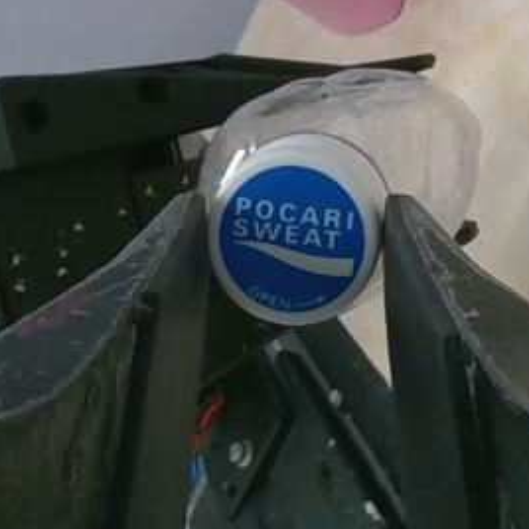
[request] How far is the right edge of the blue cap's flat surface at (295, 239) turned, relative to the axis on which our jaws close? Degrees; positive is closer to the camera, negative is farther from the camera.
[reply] 6
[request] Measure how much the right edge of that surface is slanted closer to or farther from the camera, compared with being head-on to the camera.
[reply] 8° closer to the camera.
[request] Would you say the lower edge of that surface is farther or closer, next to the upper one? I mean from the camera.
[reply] Farther.
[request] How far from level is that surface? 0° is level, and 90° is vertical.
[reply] 61°.
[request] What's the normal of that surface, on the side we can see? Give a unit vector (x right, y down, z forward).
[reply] x=-0.16, y=0.24, z=-0.96
